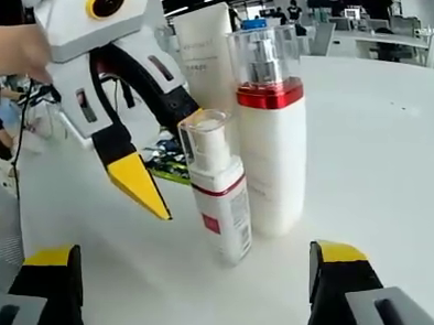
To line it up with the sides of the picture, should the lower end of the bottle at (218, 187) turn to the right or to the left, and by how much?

Turn it to the left by 14°.

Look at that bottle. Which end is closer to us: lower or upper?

The upper end.

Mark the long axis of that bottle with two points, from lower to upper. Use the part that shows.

(236, 264) and (198, 111)

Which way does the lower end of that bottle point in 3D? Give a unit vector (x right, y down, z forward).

(0.22, 0.88, 0.42)

